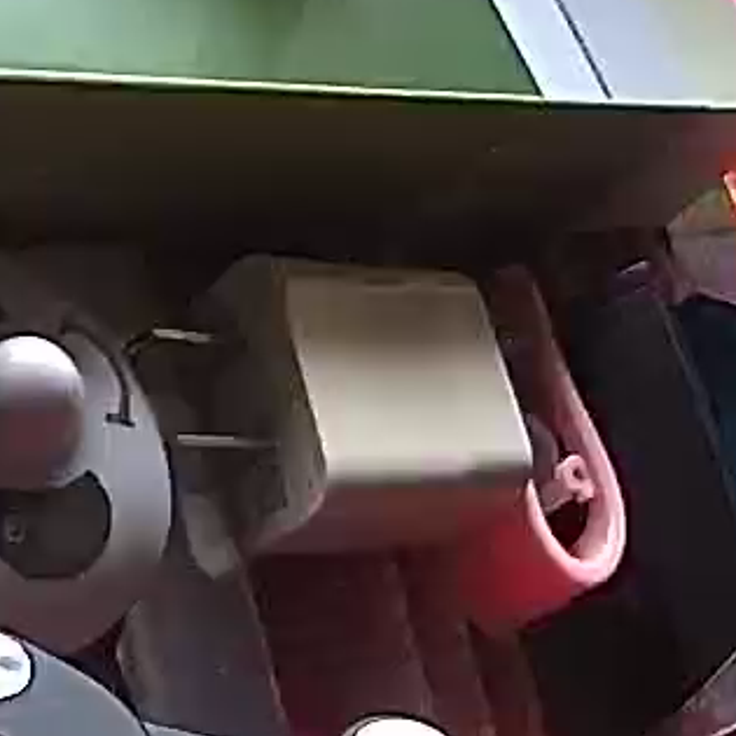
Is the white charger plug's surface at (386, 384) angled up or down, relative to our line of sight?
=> Up.
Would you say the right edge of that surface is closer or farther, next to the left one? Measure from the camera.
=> Farther.
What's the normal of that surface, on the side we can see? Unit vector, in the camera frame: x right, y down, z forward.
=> (0.65, -0.45, -0.61)
